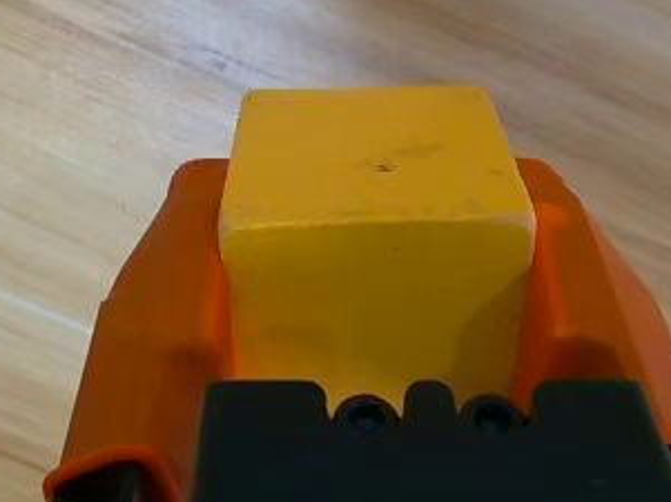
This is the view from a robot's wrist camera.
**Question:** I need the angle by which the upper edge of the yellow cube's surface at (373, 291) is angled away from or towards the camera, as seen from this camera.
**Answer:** 37° towards.

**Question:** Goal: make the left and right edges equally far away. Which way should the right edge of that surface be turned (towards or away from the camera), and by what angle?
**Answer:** Turn it 2° towards the camera.

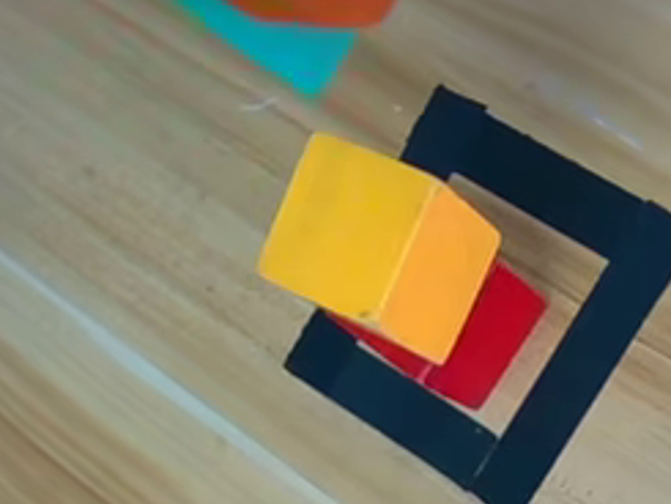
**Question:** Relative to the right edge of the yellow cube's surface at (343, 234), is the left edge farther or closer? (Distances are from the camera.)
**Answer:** Farther.

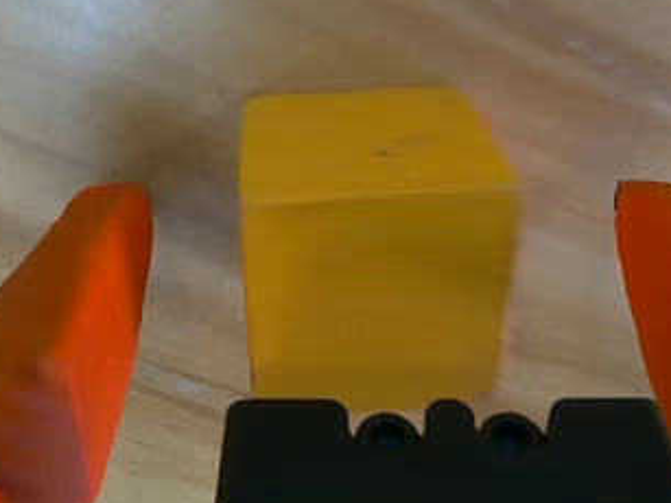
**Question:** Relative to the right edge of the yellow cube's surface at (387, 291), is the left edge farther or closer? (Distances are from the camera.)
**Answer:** Closer.

